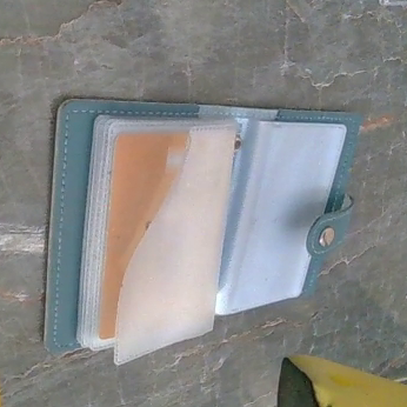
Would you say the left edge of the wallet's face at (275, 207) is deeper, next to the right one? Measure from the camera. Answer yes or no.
No.
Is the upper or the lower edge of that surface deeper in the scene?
The lower edge.
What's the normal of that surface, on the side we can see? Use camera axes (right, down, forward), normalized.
x=0.63, y=0.35, z=-0.70
